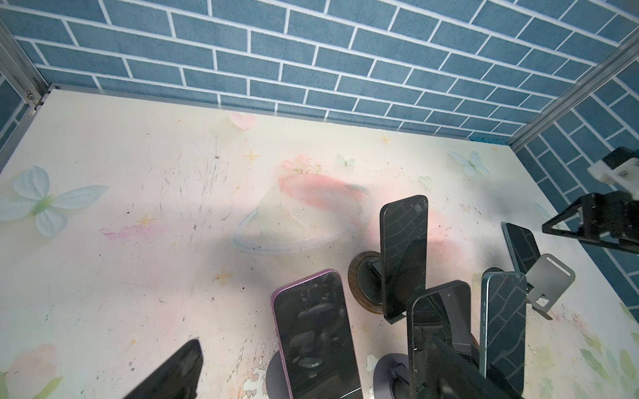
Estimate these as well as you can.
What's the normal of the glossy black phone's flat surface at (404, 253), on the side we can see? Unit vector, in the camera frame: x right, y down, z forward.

[0.39, 0.16, -0.91]

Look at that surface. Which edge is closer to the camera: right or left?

Left.

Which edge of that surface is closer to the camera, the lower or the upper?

Upper.

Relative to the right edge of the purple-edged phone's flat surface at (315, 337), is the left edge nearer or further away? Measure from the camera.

Nearer.

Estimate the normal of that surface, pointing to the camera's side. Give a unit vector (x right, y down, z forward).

[0.45, -0.07, -0.89]

